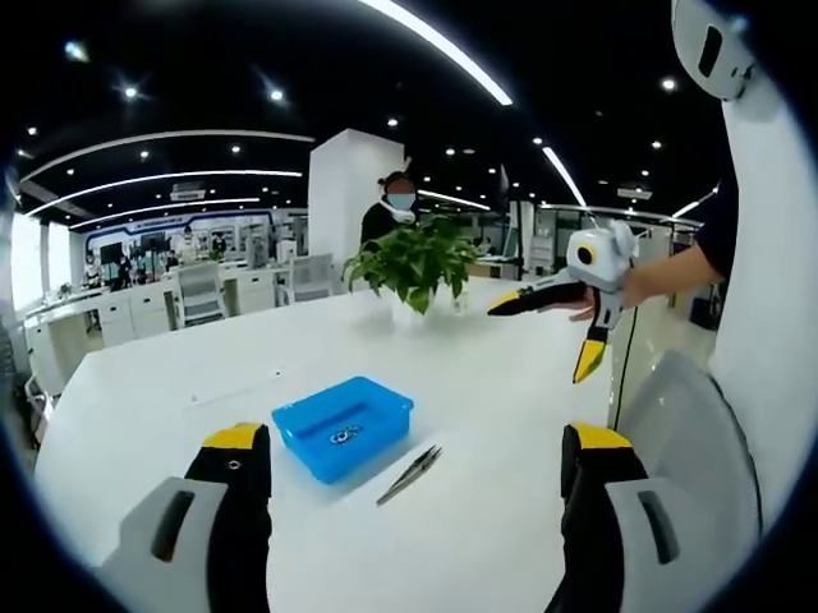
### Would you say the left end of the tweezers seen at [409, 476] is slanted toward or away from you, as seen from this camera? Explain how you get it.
Ends: left [377, 504]; right [440, 446]
Axis, right to left (right, down, forward): x=-0.61, y=0.19, z=-0.77
Result: toward me

